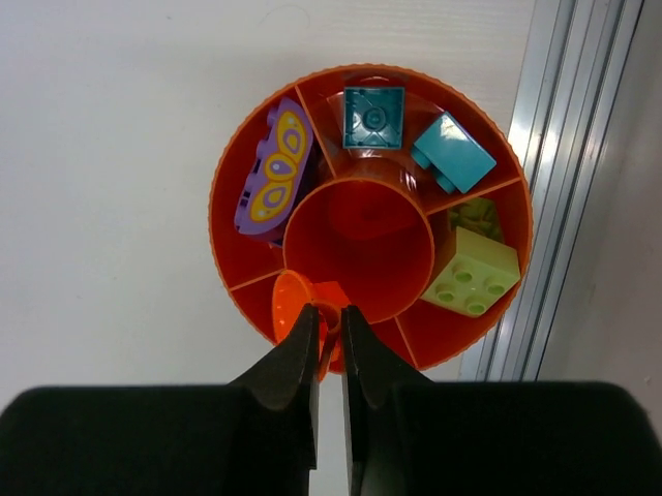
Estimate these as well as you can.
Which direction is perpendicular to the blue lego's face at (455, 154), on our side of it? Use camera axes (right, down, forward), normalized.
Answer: x=-0.10, y=0.27, z=-0.96
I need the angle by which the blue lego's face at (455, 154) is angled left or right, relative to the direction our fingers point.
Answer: left by 7 deg
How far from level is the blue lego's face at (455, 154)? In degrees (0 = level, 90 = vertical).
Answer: 3 deg
